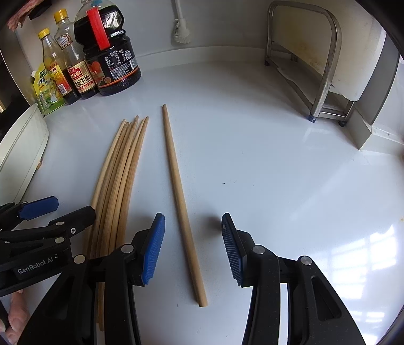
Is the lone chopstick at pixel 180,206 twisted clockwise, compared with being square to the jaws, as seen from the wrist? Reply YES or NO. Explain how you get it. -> Ends: upper 163,104; lower 202,307
Axis, lower to upper (right, down, forward): [-0.23, -0.82, 0.52]
Fingers: [-0.06, -0.21, 0.98]
Result: NO
